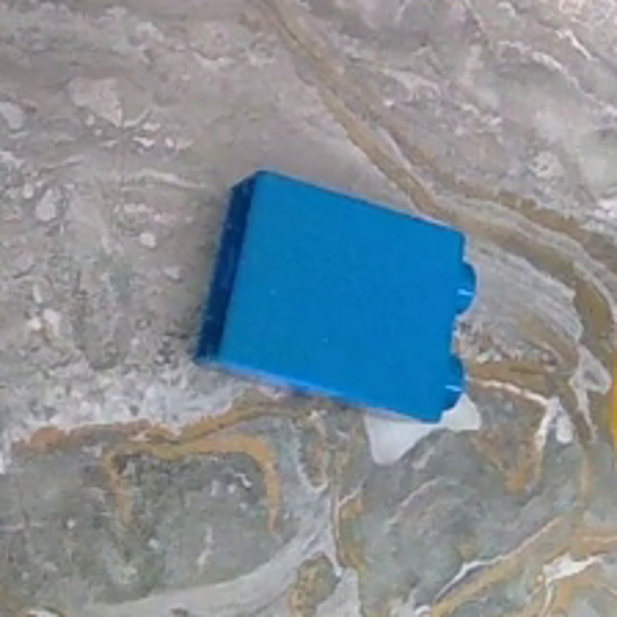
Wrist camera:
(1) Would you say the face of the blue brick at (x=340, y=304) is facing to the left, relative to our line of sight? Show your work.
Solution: Normal (right, down, forward): (0.36, -0.07, -0.93)
Result: no
